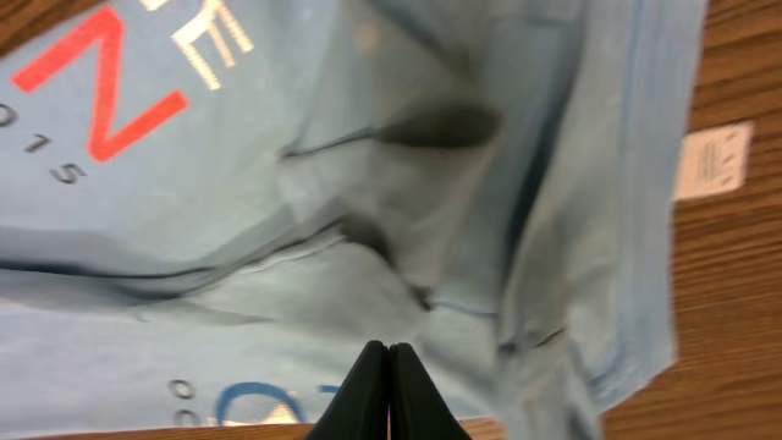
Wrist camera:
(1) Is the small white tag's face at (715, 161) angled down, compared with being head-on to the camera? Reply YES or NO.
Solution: YES
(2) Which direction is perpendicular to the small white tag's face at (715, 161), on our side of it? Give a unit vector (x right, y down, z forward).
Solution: [-0.10, 0.43, -0.89]
